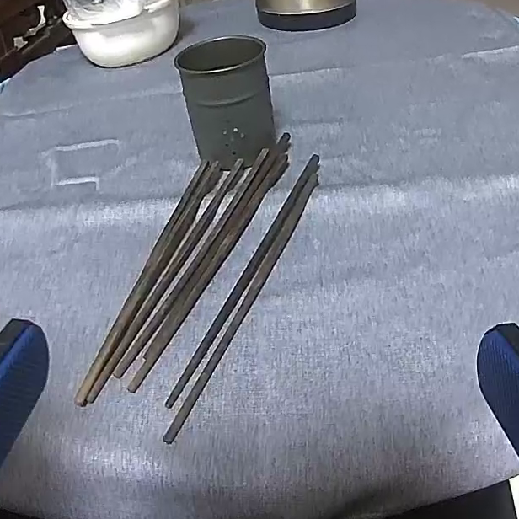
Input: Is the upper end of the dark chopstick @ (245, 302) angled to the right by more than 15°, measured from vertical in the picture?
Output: Yep
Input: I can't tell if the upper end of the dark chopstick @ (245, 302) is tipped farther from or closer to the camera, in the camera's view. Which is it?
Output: Farther from the camera
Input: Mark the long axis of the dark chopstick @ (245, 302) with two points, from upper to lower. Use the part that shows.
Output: (320, 158) and (168, 444)
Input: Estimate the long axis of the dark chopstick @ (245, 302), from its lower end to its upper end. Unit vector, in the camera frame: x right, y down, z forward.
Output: [0.37, -0.69, 0.63]
